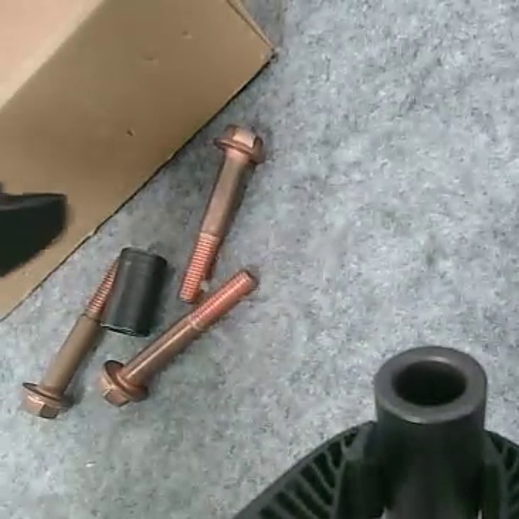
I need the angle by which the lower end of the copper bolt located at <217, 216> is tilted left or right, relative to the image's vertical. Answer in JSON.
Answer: {"direction": "left", "degrees": 20}
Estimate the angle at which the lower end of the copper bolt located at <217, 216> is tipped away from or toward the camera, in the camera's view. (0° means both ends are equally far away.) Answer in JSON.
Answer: {"direction": "toward", "degrees": 7}
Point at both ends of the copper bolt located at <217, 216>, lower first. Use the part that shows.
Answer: <187, 302> and <248, 130>
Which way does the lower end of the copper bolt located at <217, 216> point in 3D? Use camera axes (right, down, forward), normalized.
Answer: x=-0.33, y=0.94, z=-0.08
